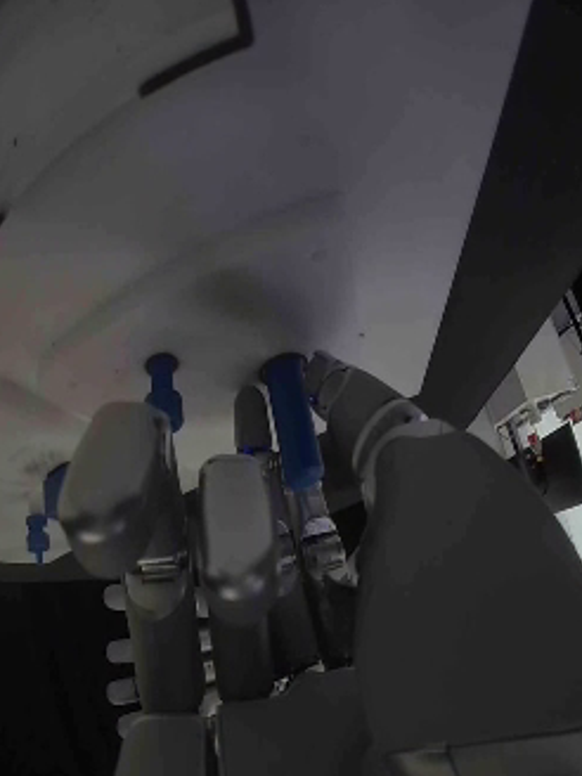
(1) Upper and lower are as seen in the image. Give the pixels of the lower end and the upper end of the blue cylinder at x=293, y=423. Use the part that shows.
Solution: x=308, y=489 and x=279, y=356
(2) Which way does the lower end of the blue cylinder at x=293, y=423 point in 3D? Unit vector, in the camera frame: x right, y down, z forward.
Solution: (0.25, 0.90, -0.35)
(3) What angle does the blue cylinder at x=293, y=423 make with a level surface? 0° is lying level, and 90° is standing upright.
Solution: 83 deg
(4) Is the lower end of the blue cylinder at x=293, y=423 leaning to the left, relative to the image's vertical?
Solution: No
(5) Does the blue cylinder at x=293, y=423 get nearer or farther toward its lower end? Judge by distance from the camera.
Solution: Nearer
